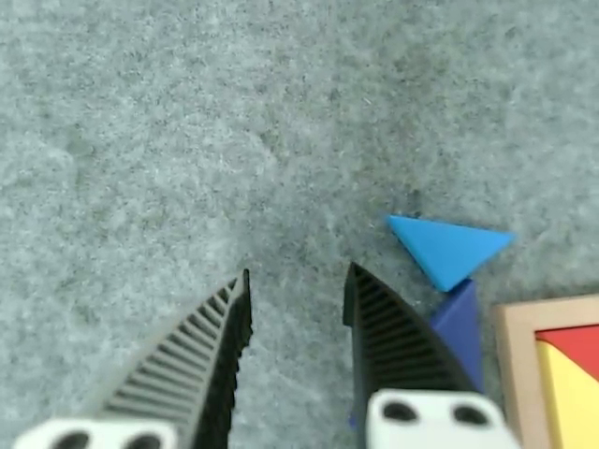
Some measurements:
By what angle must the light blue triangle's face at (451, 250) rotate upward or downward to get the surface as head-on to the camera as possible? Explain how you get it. Normal (right, down, forward): [0.05, -0.12, -0.99]
Result: Turn it 4° down.
